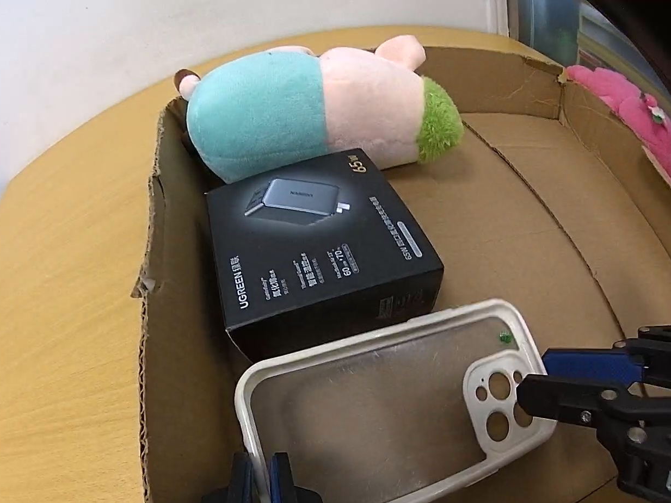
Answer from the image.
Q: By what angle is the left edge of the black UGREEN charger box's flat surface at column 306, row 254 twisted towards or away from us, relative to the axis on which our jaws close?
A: away by 17 degrees
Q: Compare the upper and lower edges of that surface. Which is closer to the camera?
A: lower
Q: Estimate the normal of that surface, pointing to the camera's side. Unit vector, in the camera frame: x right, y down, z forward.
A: [-0.08, -0.62, -0.78]
